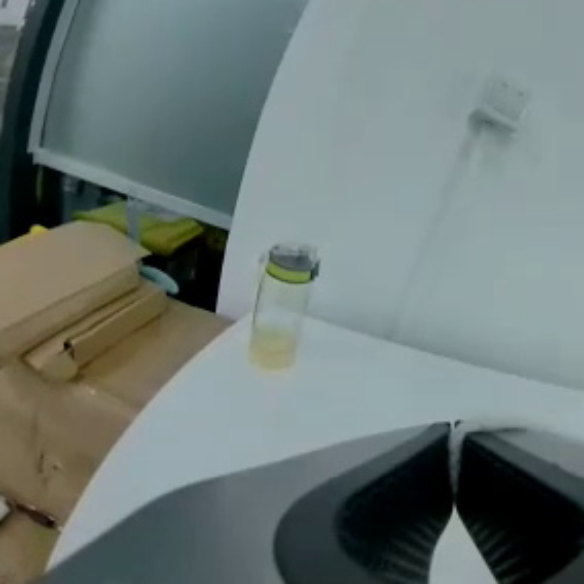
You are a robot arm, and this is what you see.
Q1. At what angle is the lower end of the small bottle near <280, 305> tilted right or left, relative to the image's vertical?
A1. 13° left.

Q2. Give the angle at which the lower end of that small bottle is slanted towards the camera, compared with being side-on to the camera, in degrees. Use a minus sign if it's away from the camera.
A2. -29

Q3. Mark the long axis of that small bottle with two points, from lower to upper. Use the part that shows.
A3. <267, 369> and <296, 243>

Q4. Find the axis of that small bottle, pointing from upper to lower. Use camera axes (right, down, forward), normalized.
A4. [-0.22, 0.87, 0.43]

